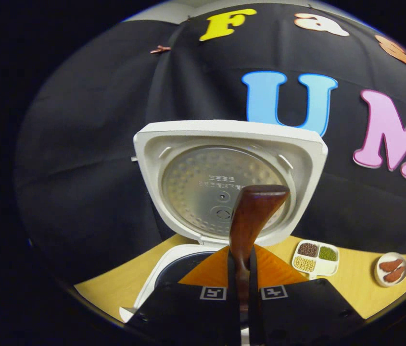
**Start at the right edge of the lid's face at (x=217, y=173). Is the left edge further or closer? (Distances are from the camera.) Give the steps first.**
Normal (right, down, forward): [-0.26, 0.51, -0.82]
Result: Further

